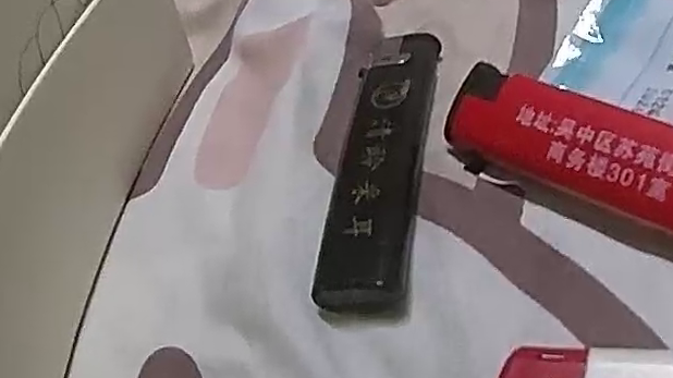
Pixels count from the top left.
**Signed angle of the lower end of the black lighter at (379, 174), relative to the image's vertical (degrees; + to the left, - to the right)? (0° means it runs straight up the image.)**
12

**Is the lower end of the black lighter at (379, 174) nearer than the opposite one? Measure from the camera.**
Yep

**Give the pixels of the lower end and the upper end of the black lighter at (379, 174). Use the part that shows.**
(353, 319) and (416, 31)

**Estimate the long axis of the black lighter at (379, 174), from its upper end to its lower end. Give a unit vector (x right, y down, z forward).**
x=-0.20, y=0.75, z=-0.63

